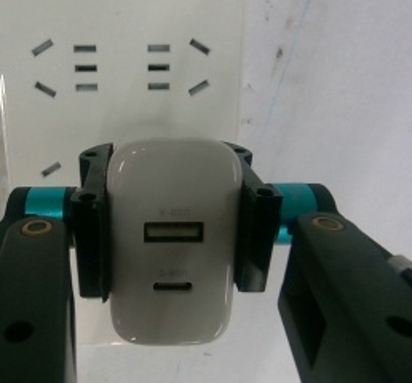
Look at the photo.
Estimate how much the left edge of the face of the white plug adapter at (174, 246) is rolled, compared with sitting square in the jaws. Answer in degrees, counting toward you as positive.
0

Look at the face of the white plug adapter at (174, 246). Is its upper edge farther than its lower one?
No.

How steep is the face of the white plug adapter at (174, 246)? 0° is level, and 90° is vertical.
3°.

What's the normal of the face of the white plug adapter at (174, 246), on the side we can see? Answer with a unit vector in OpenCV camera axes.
x=0.20, y=0.24, z=-0.95

